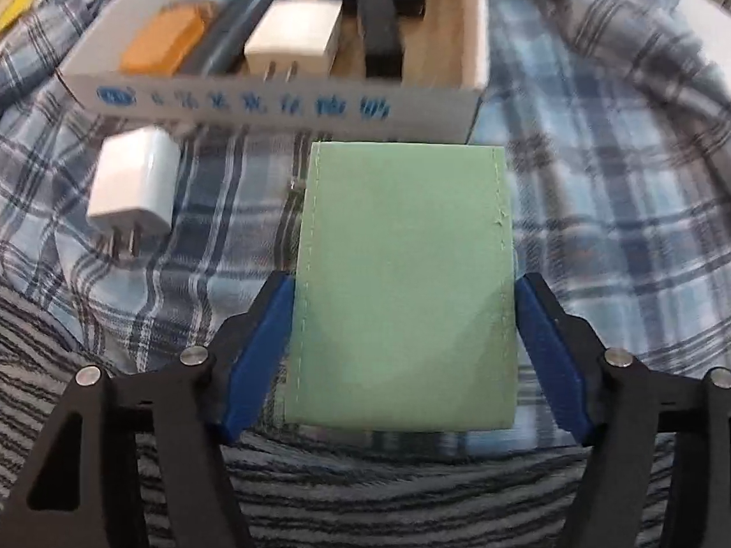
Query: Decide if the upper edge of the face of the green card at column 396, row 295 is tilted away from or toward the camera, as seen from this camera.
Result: Away
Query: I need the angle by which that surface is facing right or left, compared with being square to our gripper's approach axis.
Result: Left by 2°
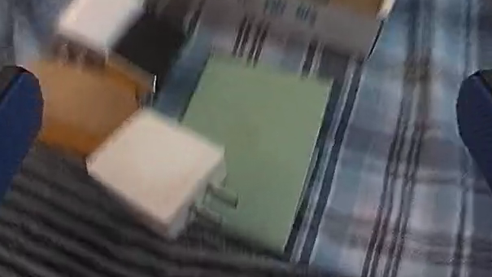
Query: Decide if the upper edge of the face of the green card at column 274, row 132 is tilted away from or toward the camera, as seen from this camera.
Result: Away
